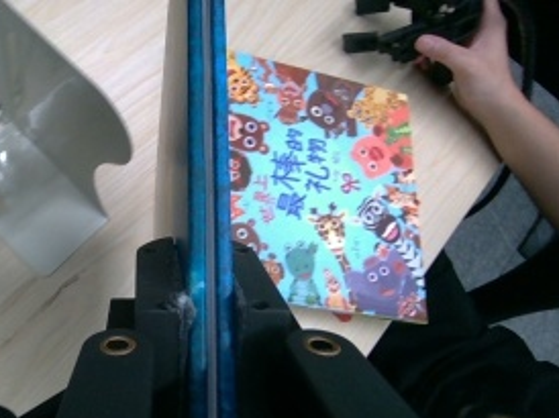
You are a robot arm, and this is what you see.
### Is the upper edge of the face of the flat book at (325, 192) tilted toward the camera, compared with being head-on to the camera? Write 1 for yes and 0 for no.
0

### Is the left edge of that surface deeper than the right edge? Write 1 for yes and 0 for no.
0

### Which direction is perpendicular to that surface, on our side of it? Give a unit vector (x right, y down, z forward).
x=0.45, y=-0.35, z=-0.82

